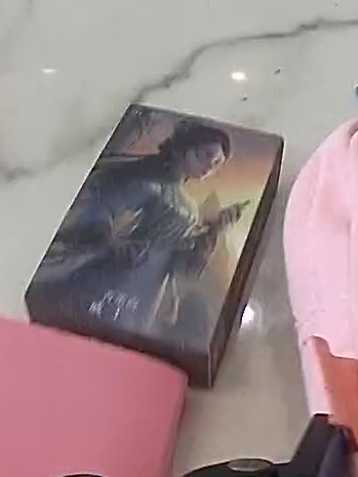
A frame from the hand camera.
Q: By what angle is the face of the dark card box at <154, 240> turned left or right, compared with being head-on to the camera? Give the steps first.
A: Normal (right, down, forward): x=0.00, y=-0.62, z=-0.78
Result: left by 2 degrees
